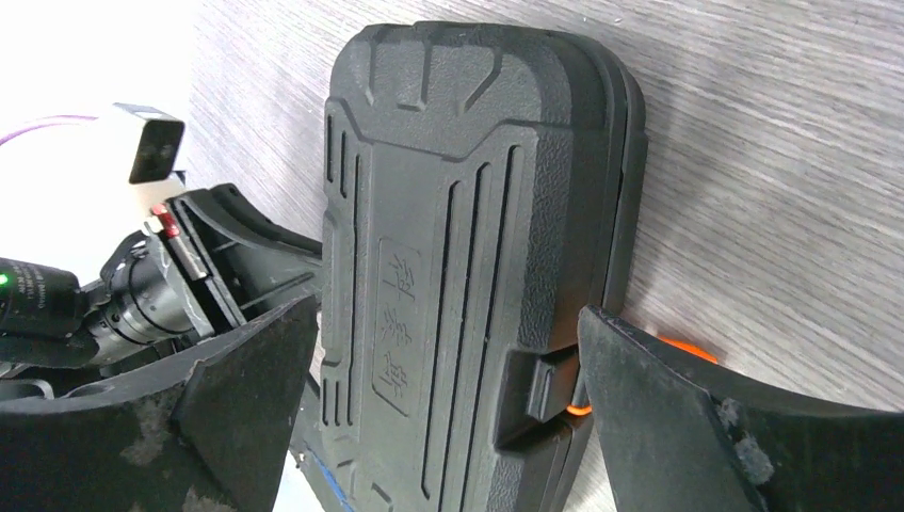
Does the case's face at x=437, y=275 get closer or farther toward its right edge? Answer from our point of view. closer
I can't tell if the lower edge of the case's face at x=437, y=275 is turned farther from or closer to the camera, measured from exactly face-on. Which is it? farther
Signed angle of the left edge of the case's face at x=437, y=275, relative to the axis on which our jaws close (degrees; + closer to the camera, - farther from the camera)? -43
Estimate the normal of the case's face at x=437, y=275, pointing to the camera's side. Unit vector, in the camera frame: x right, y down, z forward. x=-0.68, y=0.16, z=-0.71
